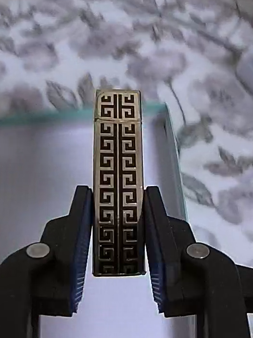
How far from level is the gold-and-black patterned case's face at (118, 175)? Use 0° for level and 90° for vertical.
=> 13 degrees
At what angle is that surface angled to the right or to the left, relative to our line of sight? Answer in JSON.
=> {"direction": "right", "degrees": 1}
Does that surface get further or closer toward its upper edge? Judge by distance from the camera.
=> further
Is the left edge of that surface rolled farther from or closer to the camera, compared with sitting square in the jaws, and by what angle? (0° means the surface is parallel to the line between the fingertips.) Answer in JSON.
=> {"direction": "none", "degrees": 0}
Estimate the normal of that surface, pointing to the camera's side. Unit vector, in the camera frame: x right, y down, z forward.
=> x=0.05, y=-0.18, z=-0.98
